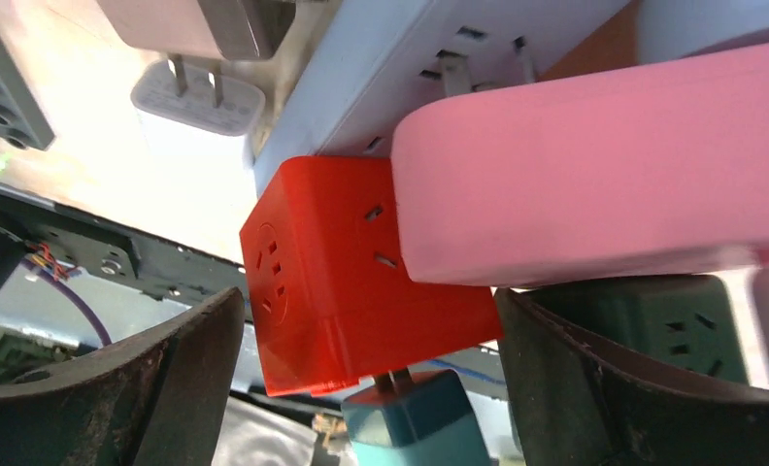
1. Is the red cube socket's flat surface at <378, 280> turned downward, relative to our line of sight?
no
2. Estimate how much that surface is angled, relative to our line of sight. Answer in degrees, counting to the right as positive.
26
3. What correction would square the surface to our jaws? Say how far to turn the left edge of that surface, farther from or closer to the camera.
turn it farther from the camera by 25 degrees
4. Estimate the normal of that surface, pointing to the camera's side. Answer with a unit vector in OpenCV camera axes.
x=0.44, y=-0.31, z=-0.84
